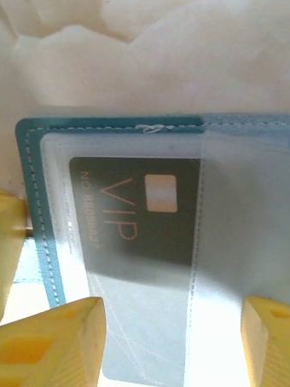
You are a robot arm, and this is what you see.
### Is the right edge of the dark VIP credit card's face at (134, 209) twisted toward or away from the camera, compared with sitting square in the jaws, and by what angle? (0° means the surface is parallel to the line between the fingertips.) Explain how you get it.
Normal (right, down, forward): x=-0.30, y=0.35, z=-0.89
Line between the fingertips: x=1.00, y=0.00, z=-0.08
Result: 13° toward

